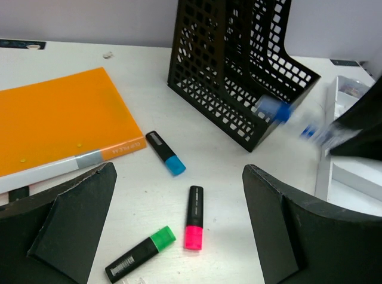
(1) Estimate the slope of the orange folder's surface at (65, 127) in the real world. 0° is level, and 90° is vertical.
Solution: 2°
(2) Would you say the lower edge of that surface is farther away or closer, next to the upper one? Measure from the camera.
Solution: closer
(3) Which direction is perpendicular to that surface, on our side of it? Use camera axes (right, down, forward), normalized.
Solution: [0.16, -0.62, -0.77]
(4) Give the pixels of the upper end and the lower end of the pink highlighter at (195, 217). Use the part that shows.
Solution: (197, 185) and (192, 250)
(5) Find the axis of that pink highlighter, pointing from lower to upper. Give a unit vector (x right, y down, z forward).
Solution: [0.08, -0.77, 0.63]
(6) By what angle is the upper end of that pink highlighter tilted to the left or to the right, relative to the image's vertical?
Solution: 4° right
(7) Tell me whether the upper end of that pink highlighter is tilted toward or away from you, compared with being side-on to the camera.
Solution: away
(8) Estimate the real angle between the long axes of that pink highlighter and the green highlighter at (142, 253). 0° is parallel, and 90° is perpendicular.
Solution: 50°
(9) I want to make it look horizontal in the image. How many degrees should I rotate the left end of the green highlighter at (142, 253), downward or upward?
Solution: turn it 33° up
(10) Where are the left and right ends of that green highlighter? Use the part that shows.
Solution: (107, 275) and (173, 232)
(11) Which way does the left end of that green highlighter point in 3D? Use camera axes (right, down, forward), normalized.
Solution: [-0.81, 0.40, -0.44]
